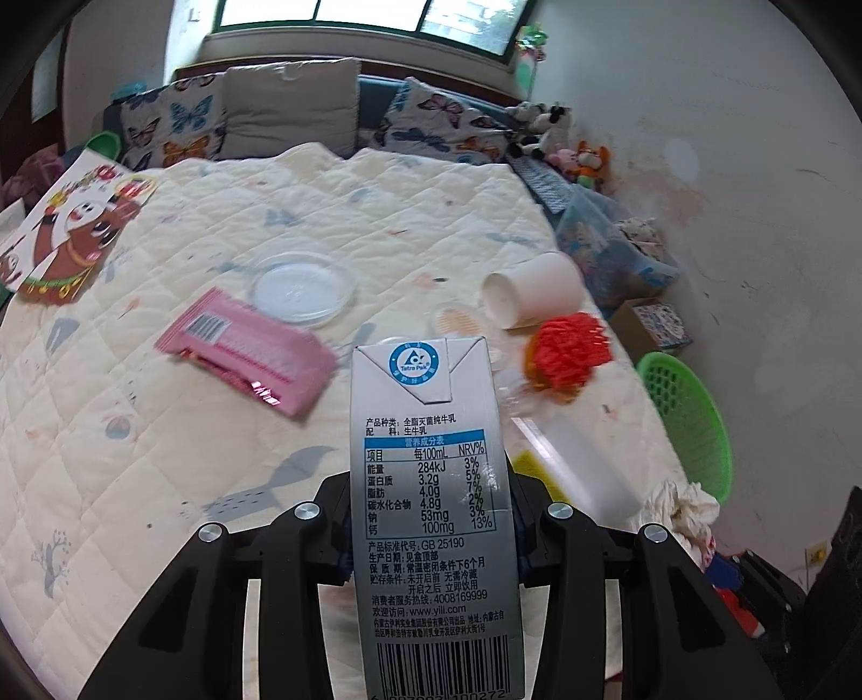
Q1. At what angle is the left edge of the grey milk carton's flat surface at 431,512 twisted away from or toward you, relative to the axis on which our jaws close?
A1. 2° away.

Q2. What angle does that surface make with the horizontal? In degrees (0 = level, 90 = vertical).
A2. 20°.

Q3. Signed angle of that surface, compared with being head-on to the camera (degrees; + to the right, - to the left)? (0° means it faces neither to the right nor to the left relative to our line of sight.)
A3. -1

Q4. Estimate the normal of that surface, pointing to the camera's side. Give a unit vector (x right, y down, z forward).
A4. (-0.02, -0.46, -0.89)

